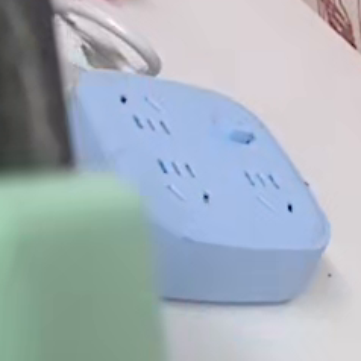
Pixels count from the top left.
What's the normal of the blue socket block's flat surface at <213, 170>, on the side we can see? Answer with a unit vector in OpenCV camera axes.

[0.44, -0.75, -0.50]

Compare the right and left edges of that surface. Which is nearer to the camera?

Left

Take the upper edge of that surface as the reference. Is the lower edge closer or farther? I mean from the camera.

Closer

